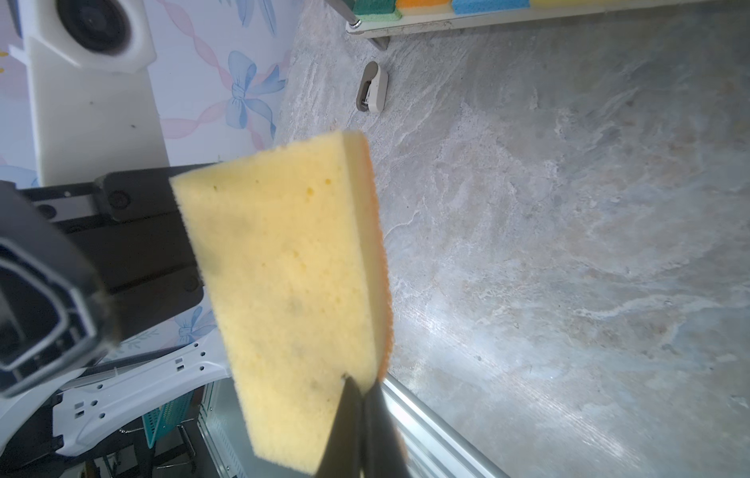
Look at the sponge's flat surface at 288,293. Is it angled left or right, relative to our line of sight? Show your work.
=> Normal (right, down, forward): [-0.26, 0.26, -0.93]
Result: left
